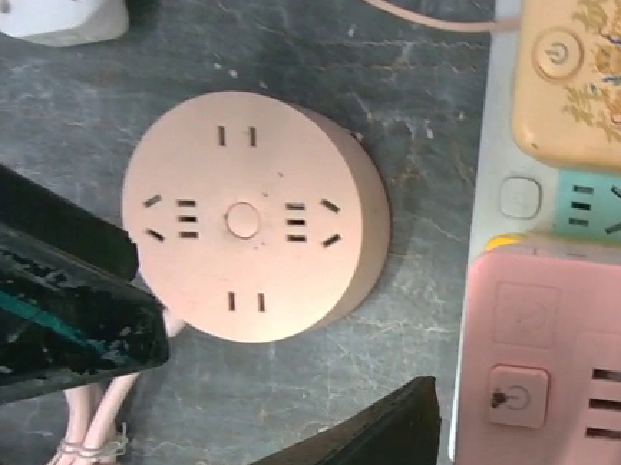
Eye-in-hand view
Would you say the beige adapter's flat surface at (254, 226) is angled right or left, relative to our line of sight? left
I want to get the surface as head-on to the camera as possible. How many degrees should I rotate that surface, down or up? turn it 2 deg up
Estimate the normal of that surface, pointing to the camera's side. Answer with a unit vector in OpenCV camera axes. [-0.46, 0.03, -0.89]
